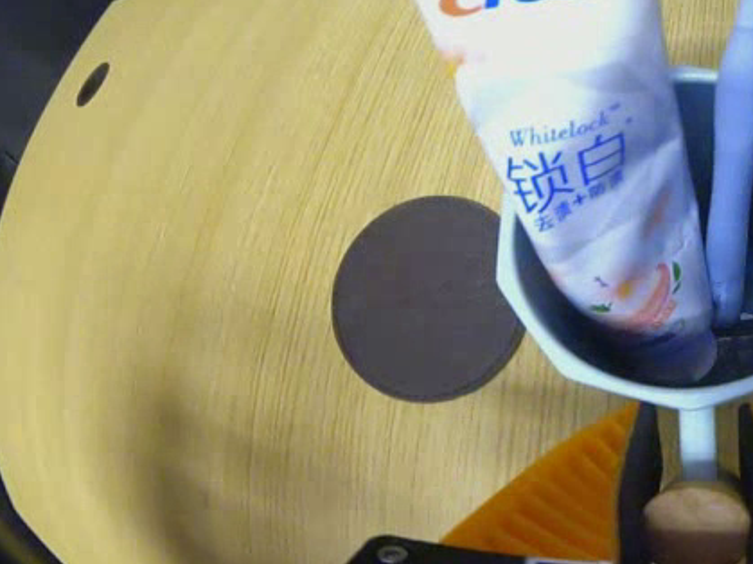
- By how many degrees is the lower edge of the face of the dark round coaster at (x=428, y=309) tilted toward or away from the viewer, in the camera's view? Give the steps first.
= Normal (right, down, forward): (-0.54, -0.26, -0.80)
Result: 14 degrees toward.
